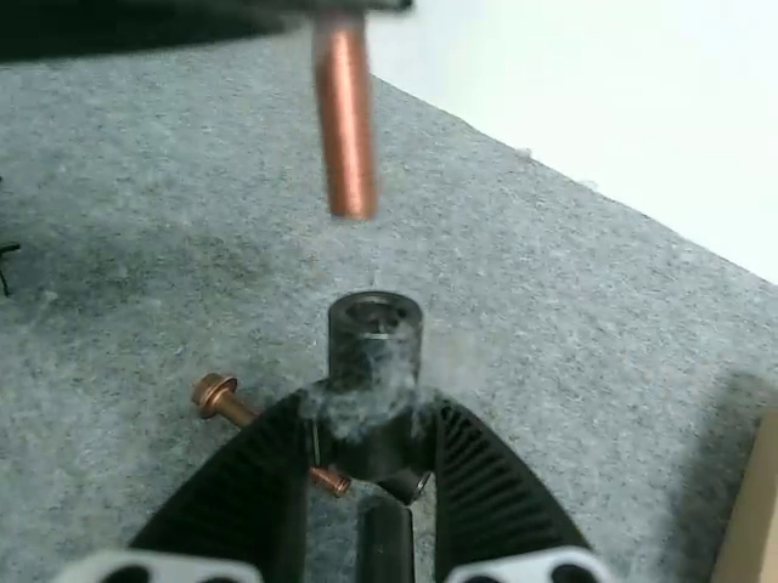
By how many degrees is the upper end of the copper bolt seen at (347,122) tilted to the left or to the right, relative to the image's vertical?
To the left by 4°.
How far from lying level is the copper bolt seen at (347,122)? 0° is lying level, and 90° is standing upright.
60°.
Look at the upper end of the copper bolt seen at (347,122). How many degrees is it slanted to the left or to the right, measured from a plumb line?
To the left by 13°.
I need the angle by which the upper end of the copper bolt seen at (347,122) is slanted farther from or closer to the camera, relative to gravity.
Farther from the camera by 28°.
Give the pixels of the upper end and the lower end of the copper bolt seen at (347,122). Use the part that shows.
(340,12) and (353,219)
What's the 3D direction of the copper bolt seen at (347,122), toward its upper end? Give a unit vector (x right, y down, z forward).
[-0.05, -0.97, -0.22]
